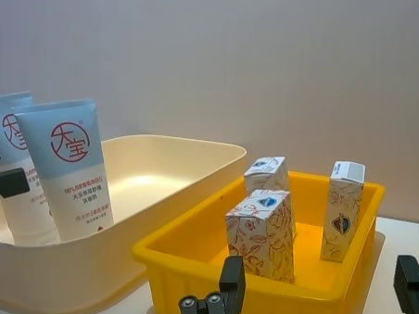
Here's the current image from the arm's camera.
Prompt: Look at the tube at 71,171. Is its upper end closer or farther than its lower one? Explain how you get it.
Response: Ends: upper 53,102; lower 89,235
Axis, lower to upper (right, down, forward): (-0.07, -0.94, -0.34)
Result: Closer.

